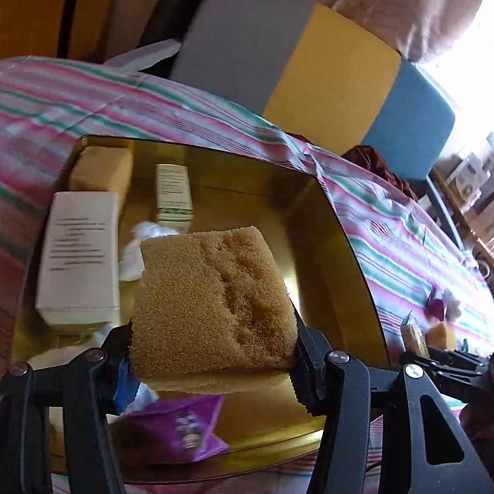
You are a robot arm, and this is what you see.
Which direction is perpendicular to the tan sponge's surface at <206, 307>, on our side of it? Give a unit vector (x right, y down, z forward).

[0.13, -0.65, -0.75]

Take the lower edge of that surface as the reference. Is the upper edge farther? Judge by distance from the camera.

Yes

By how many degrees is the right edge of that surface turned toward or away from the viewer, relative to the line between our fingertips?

Away by 1 deg

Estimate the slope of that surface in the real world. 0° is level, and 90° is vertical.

17 deg

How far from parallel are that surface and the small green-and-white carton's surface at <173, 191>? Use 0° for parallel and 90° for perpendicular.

17 deg

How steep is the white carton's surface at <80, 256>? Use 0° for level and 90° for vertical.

2 deg

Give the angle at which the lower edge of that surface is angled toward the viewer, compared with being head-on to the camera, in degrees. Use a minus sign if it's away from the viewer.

34

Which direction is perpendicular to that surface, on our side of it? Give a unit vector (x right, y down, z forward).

[0.38, -0.58, -0.72]

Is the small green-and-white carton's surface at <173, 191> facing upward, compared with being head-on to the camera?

Yes

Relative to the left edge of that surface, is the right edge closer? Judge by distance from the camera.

No

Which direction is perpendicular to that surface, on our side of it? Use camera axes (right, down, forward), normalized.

[0.41, -0.54, -0.74]

